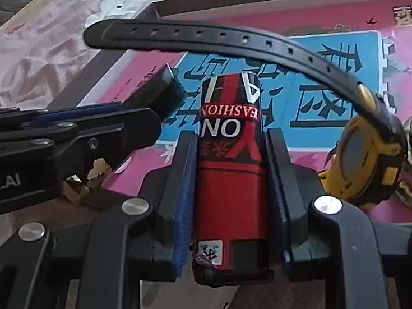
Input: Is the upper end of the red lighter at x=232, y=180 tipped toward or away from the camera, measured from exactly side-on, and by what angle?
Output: away from the camera by 26°
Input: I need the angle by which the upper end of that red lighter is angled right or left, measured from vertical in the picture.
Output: left by 1°
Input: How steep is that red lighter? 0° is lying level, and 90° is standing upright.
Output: 11°
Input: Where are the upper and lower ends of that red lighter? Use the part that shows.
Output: x=230, y=72 and x=233, y=286
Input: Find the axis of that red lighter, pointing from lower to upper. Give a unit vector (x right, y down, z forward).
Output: x=0.03, y=-0.89, z=0.46
